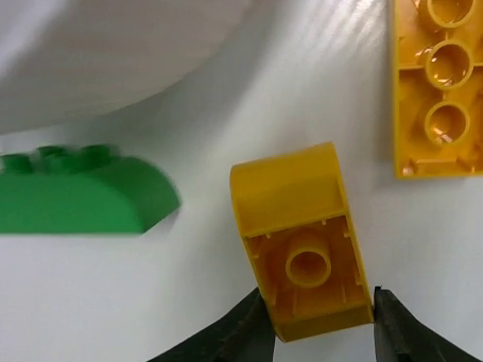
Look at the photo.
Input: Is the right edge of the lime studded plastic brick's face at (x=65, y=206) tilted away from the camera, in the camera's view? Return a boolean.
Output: False
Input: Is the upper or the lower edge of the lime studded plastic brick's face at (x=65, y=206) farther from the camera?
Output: The lower edge
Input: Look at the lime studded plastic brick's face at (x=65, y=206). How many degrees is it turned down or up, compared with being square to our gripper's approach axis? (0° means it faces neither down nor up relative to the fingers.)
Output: Up by 28 degrees
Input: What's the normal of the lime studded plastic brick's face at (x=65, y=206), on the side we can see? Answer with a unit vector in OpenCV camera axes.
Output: x=-0.25, y=0.24, z=-0.94
